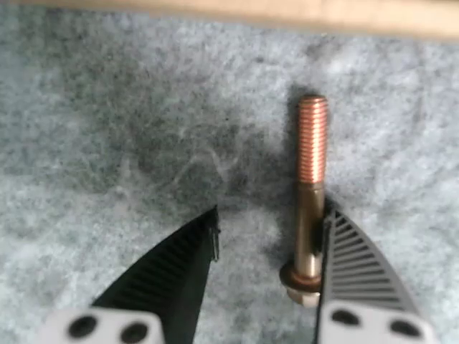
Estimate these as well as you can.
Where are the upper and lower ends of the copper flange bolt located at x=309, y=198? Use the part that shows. x=316, y=96 and x=303, y=305
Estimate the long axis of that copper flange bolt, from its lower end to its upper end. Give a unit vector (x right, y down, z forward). x=-0.02, y=-0.95, z=-0.31
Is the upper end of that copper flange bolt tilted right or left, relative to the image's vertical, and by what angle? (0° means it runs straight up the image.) 4 degrees right.
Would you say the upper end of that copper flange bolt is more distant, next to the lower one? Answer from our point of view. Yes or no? No.
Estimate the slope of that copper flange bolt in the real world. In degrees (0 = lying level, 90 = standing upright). 3 degrees.
